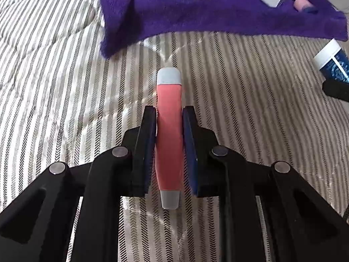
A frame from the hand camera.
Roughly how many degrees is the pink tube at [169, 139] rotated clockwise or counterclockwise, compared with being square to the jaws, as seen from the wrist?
0 deg
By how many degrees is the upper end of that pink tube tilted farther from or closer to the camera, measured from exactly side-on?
8 deg farther
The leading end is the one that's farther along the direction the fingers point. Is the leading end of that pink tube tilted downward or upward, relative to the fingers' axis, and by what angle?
46 deg up
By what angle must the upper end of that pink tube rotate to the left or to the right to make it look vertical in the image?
0 deg
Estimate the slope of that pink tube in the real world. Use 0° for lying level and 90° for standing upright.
7 deg
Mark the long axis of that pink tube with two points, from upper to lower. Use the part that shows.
[169, 67] and [169, 209]
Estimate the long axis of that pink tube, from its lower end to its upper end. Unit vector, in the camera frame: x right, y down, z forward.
x=0.00, y=-0.99, z=0.16
